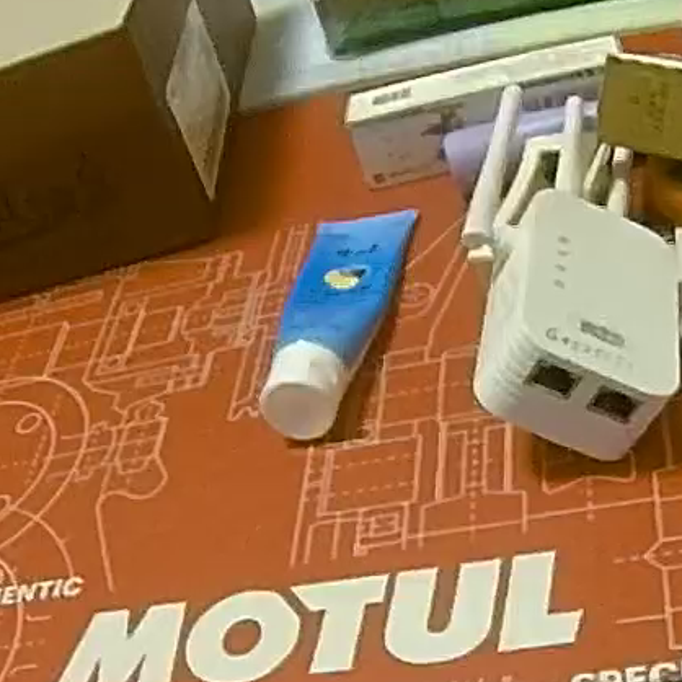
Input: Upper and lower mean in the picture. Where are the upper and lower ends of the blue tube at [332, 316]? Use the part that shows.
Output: [388, 199] and [278, 435]
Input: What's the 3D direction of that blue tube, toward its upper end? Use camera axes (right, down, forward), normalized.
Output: [0.22, -0.50, 0.84]
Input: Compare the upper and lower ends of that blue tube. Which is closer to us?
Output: Lower
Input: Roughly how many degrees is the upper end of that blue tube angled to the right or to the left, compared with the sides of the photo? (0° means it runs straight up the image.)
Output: Right by 25°
